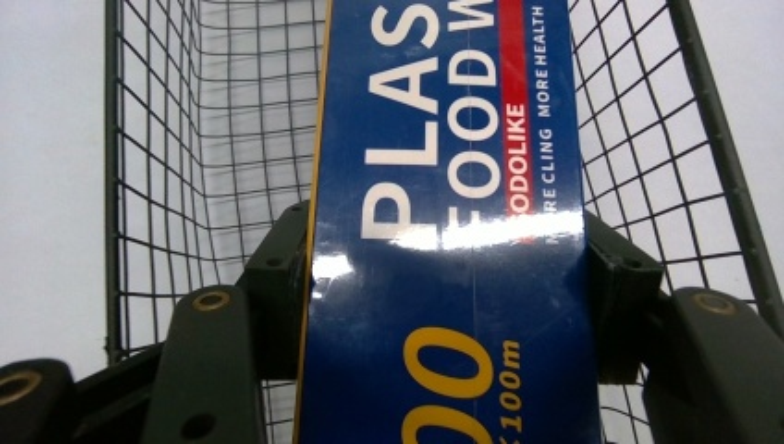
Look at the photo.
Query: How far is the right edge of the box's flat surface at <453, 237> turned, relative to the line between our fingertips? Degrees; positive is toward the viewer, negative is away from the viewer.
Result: 3
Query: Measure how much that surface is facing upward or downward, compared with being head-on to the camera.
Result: Up by 10 degrees
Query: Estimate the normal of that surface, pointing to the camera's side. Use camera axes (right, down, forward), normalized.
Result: [-0.05, -0.22, -0.97]
